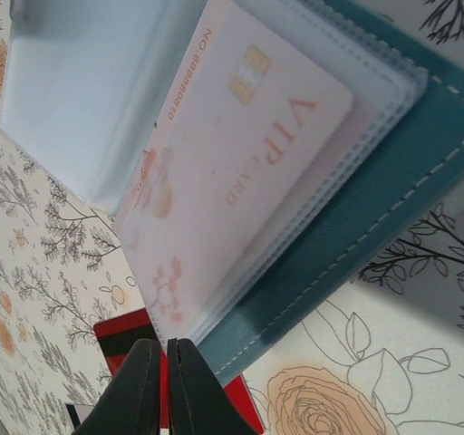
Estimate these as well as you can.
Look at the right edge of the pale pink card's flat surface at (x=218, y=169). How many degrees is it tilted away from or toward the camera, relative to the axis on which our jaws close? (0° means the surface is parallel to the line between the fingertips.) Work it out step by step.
Normal (right, down, forward): [-0.72, 0.04, -0.69]
Line between the fingertips: [0.99, -0.01, 0.14]
Result: Toward the camera by 55°.
